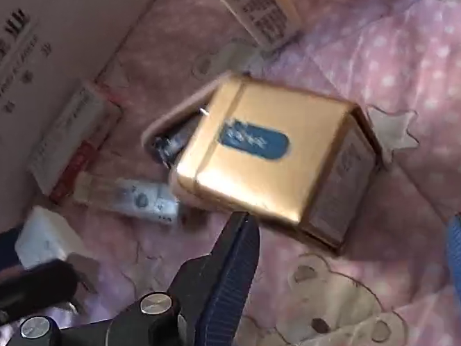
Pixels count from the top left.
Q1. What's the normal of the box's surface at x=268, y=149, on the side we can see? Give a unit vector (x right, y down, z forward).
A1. (-0.46, -0.32, -0.83)

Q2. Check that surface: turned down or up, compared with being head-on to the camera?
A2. up

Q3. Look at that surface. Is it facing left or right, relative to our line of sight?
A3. left

